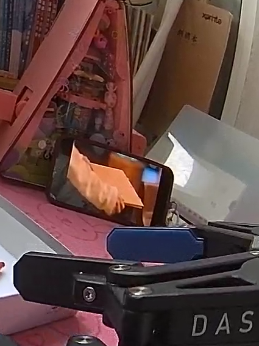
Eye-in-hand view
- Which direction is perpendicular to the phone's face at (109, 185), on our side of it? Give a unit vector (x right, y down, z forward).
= [0.43, 0.03, -0.90]
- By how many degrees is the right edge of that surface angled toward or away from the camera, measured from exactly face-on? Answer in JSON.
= {"direction": "away", "degrees": 23}
